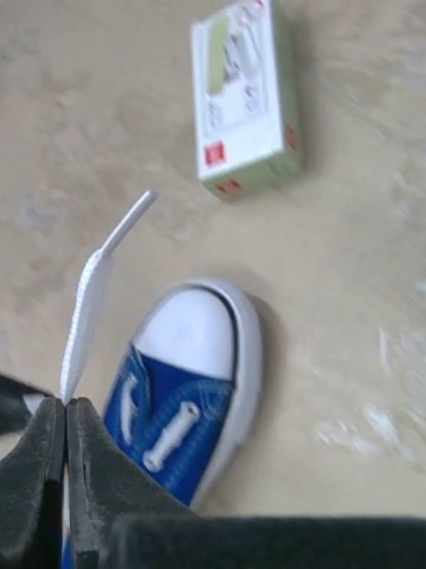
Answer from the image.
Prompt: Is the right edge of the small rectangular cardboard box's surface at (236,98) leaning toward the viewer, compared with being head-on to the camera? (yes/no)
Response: Yes.

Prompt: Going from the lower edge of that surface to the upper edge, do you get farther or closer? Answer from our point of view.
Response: Farther.

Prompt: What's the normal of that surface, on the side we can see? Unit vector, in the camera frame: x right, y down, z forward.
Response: x=-0.50, y=-0.25, z=-0.83

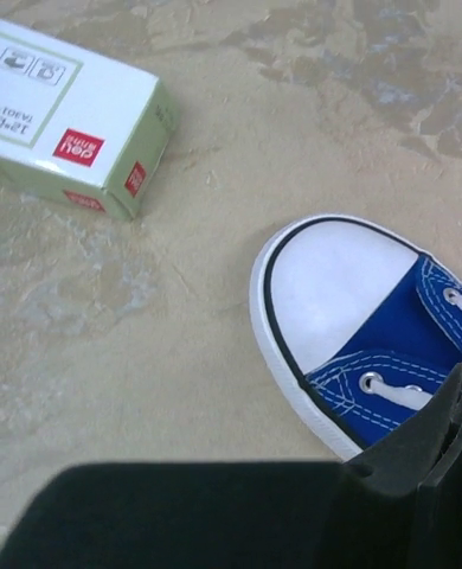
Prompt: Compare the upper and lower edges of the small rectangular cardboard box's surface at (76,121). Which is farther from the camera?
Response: Upper.

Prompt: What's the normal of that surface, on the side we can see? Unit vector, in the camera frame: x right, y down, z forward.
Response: x=-0.13, y=-0.26, z=-0.96

